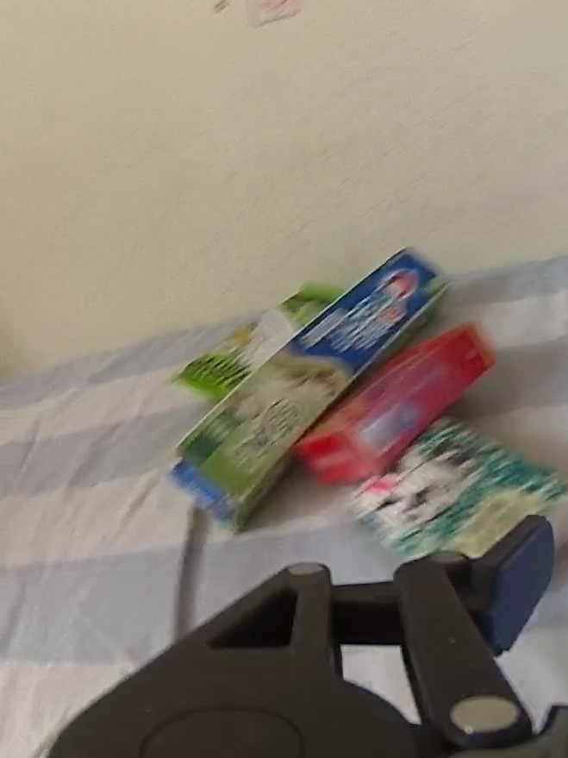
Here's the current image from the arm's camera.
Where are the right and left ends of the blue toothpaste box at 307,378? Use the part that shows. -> 431,263 and 193,501
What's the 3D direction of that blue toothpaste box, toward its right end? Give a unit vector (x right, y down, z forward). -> [0.62, -0.56, 0.54]
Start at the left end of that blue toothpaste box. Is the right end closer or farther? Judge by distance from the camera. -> Farther
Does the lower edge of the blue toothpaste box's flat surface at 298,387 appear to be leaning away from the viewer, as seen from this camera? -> No
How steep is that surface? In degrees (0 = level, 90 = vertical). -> 38°
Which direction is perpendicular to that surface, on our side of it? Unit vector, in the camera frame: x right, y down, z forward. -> [0.16, -0.59, -0.79]
